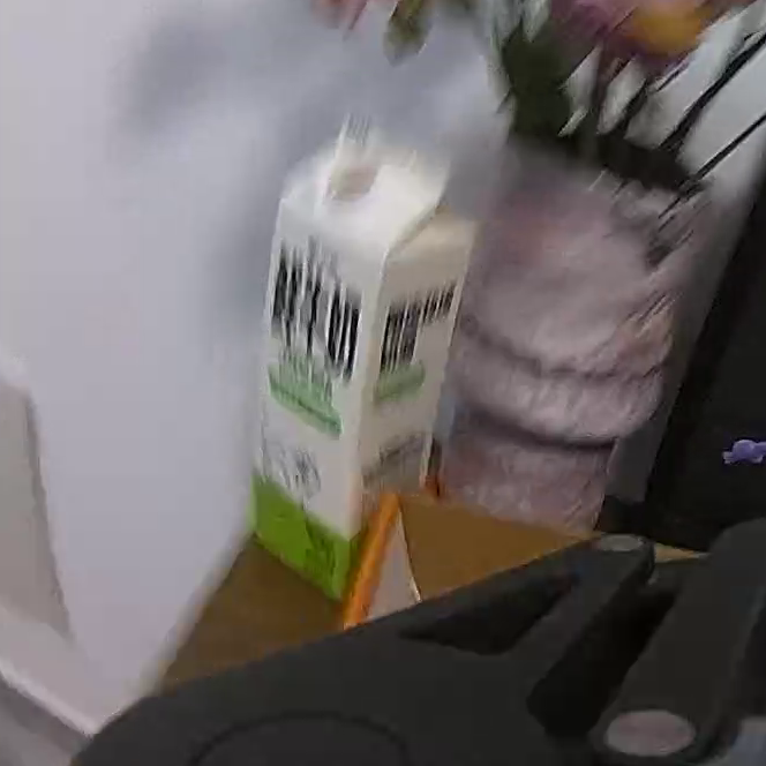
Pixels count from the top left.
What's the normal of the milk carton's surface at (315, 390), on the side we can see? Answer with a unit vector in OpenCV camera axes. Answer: (-0.62, 0.29, -0.73)
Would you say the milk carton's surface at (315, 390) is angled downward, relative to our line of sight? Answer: Yes.
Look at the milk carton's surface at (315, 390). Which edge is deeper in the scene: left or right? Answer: The left edge.
